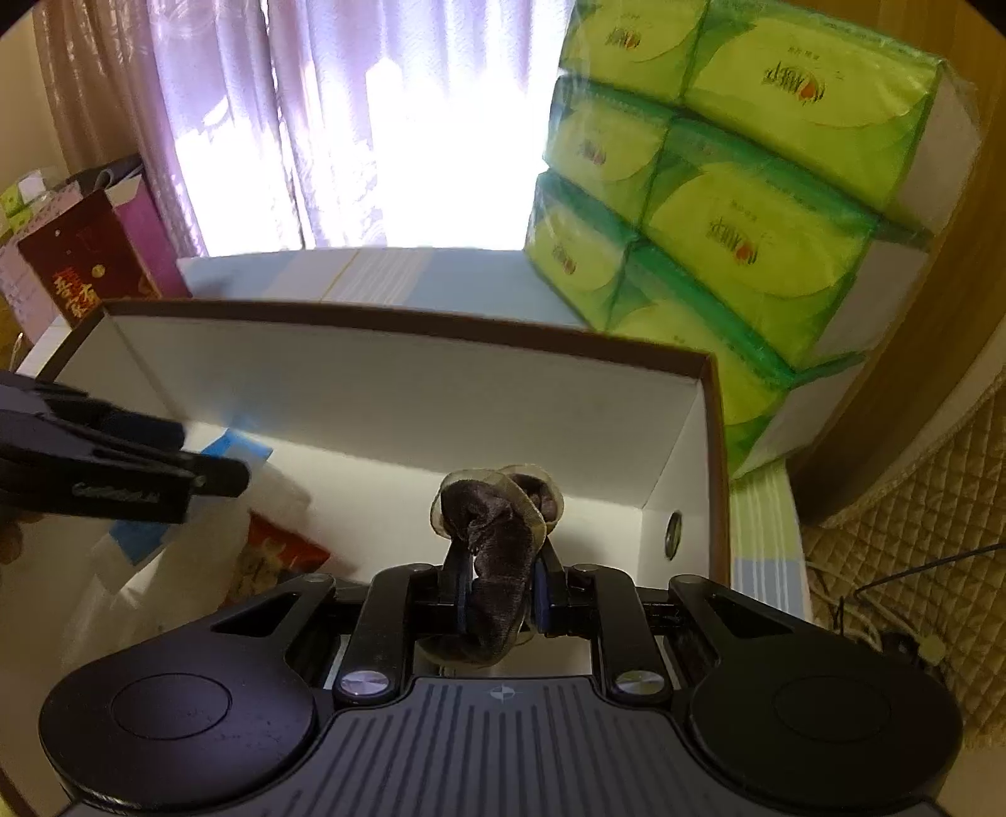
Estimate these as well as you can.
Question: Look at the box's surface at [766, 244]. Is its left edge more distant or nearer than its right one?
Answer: more distant

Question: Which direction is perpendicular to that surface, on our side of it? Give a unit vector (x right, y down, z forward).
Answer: (-0.91, 0.17, -0.38)

